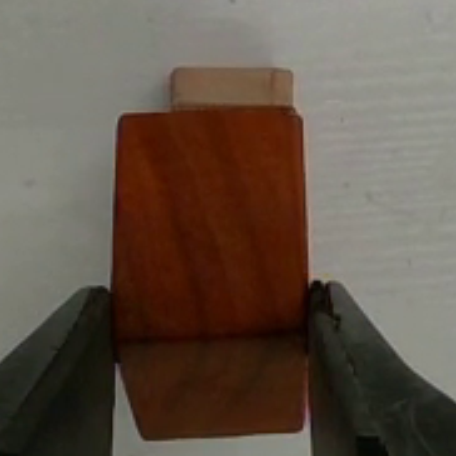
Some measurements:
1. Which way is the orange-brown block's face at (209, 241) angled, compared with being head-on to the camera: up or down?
up
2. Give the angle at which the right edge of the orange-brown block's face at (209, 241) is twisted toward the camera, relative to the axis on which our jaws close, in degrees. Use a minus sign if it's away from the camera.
2
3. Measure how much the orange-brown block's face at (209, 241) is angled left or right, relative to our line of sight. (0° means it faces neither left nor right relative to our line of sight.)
left by 5 degrees
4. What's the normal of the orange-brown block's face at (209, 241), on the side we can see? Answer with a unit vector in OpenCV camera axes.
[-0.07, -0.31, -0.95]
